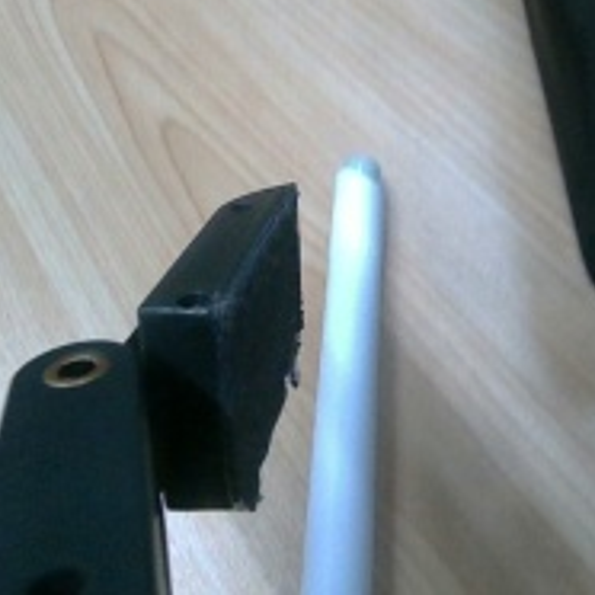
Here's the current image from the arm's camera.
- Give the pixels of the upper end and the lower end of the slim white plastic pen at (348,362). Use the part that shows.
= (358,157) and (337,593)
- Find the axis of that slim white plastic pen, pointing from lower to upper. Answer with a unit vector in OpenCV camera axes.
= (0.08, -0.87, 0.48)
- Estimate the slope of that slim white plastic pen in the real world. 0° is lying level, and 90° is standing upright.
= 1°
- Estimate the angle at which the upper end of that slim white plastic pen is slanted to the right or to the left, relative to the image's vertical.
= to the right by 3°
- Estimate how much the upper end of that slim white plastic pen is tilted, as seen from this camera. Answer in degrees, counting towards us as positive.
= -26
